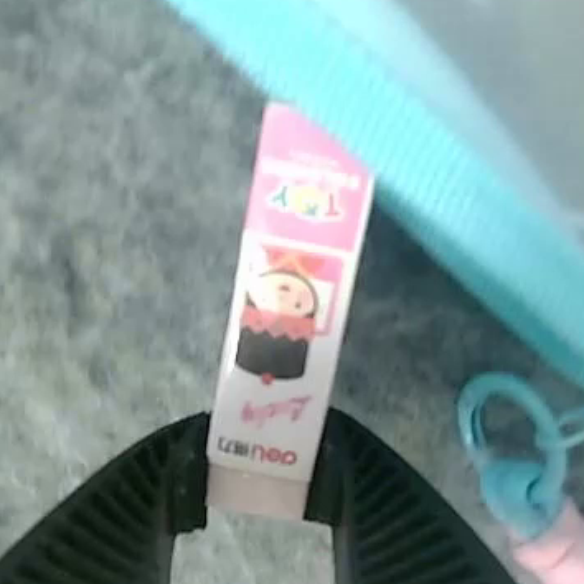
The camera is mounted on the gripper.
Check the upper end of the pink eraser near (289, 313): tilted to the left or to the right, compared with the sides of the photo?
Right.

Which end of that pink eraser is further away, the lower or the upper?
Lower.

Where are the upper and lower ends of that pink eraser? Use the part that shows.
(327, 113) and (250, 513)

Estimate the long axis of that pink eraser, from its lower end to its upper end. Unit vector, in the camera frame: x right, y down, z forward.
[0.18, -0.95, -0.27]

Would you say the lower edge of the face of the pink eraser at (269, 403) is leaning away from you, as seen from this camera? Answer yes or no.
Yes.

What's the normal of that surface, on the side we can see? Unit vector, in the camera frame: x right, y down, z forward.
[-0.12, 0.32, -0.94]

